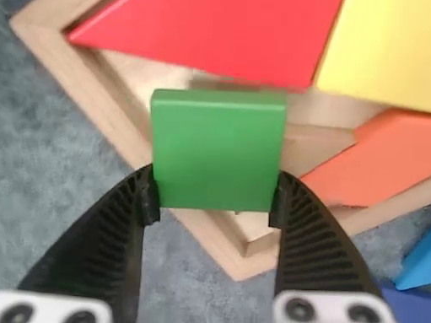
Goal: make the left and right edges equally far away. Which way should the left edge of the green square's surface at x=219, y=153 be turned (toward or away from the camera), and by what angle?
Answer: Turn it toward the camera by 2 degrees
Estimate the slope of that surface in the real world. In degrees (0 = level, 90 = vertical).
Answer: 2 degrees
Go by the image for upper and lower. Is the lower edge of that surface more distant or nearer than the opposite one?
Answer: More distant
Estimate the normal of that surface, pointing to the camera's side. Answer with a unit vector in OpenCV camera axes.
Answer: [-0.04, 0.58, -0.82]
